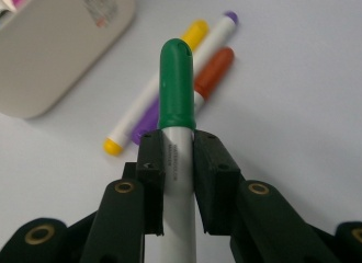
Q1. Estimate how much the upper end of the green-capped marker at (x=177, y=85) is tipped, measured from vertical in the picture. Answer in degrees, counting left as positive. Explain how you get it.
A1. Ends: upper (x=177, y=38); lower (x=177, y=129)
Result: 0

